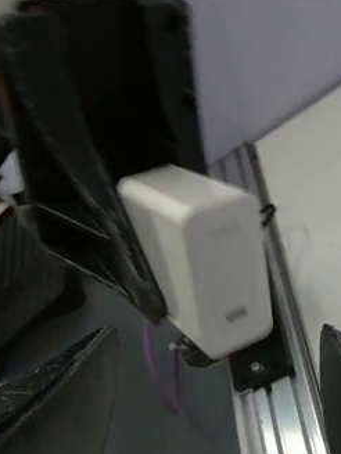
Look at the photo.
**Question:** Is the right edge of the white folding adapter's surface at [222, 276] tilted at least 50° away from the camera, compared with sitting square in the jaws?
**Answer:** No.

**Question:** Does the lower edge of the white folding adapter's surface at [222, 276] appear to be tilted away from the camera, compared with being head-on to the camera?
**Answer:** Yes.

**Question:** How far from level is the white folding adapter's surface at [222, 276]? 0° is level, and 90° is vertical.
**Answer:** 82°.

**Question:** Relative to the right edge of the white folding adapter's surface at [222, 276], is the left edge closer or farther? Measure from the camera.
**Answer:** Closer.

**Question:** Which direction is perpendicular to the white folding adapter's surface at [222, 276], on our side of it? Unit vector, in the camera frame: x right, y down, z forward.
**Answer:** [0.31, 0.29, -0.91]

